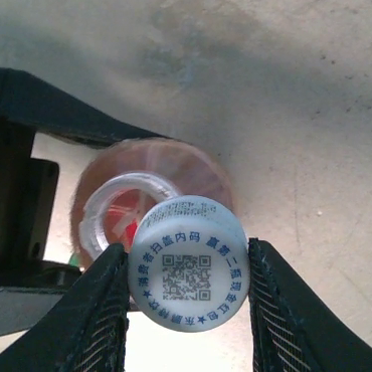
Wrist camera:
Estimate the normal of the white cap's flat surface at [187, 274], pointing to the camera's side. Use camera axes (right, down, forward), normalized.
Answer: (-0.03, 0.22, -0.97)
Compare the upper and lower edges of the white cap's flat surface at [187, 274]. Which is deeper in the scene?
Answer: lower
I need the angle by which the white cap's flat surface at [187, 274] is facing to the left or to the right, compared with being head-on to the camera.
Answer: left by 2 degrees
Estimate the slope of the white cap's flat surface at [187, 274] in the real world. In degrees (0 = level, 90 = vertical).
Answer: 15 degrees
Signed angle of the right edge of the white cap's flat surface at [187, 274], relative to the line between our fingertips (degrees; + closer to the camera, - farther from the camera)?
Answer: 1
